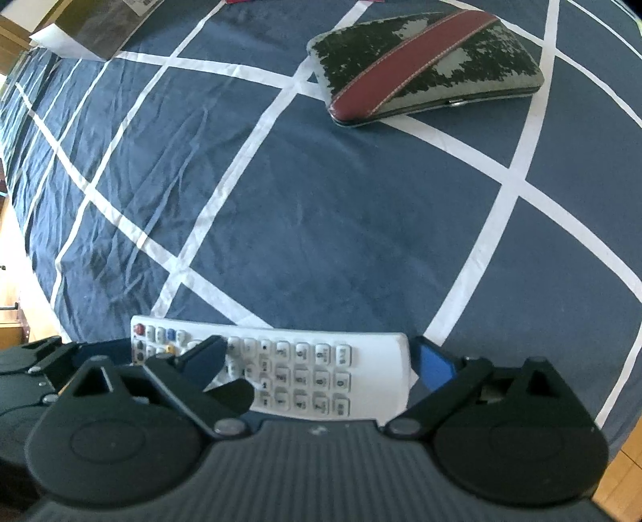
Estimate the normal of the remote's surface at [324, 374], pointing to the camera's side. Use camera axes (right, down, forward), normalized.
[-0.23, -0.10, -0.97]
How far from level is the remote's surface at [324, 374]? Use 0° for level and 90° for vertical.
1 deg
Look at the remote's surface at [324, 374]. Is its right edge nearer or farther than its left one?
nearer
